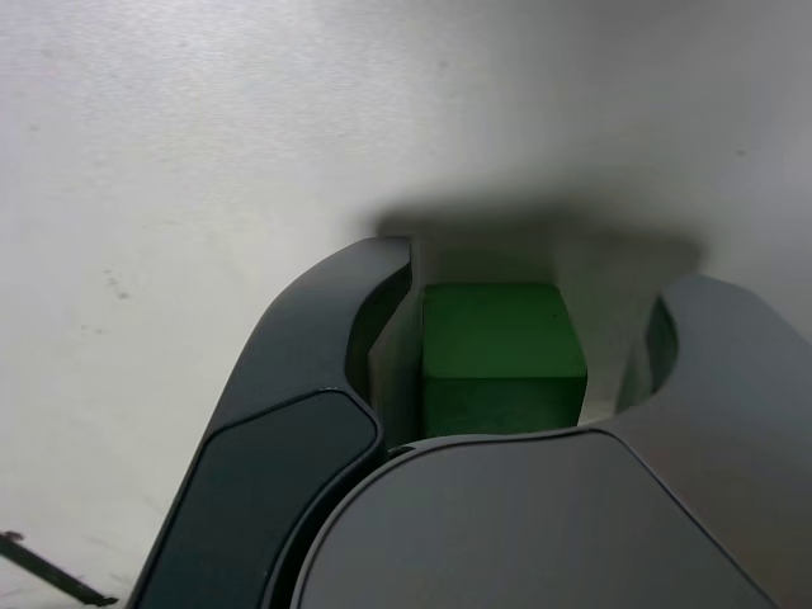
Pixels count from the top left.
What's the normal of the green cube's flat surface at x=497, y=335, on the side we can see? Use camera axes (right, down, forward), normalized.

x=-0.04, y=-0.81, z=-0.59

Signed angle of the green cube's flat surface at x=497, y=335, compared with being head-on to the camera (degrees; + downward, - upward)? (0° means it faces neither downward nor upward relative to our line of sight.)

-50

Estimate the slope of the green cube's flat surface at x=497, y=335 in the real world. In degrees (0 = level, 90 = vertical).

88 degrees

